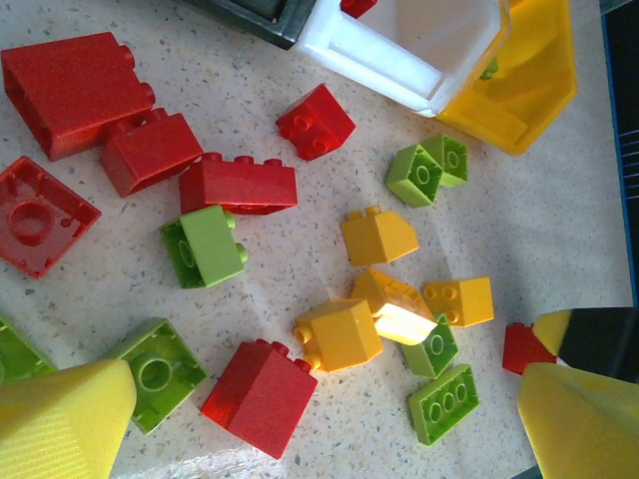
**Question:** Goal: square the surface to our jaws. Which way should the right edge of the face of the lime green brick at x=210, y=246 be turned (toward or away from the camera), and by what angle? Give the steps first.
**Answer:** Normal (right, down, forward): (0.56, -0.12, -0.82)
Line between the fingertips: (1.00, 0.00, -0.02)
Result: turn it toward the camera by 35 deg

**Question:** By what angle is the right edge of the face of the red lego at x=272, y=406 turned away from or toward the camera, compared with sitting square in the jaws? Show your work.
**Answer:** Normal (right, down, forward): (0.58, -0.13, -0.81)
Line between the fingertips: (1.00, 0.00, -0.02)
Result: away by 36 deg

